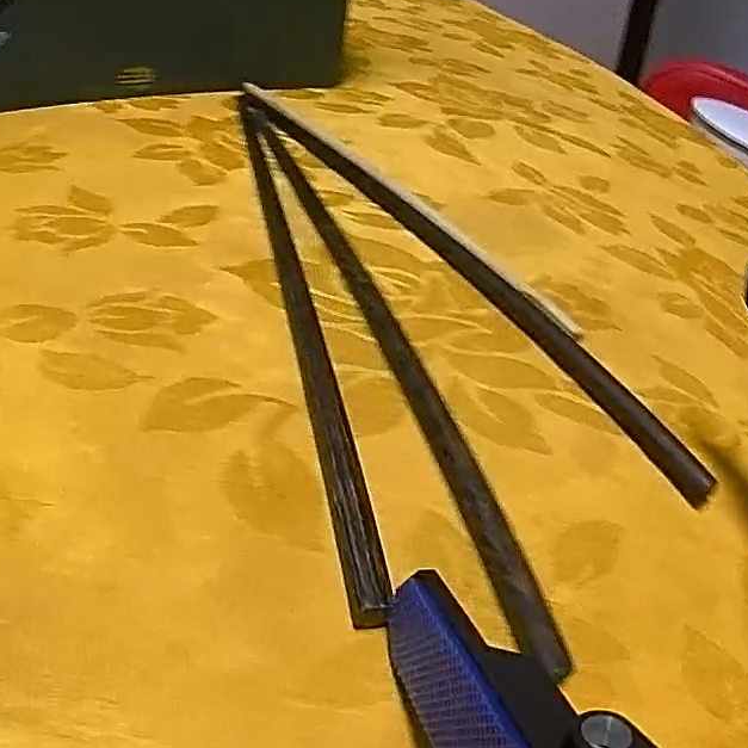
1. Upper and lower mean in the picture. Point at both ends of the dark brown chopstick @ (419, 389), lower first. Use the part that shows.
(557, 683) and (251, 109)
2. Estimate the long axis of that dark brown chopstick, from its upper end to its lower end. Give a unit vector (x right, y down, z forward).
x=0.32, y=0.64, z=-0.70
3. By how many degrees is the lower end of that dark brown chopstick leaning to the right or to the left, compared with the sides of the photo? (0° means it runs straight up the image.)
28 degrees right
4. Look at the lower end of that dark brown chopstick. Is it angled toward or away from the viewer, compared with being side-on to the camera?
toward
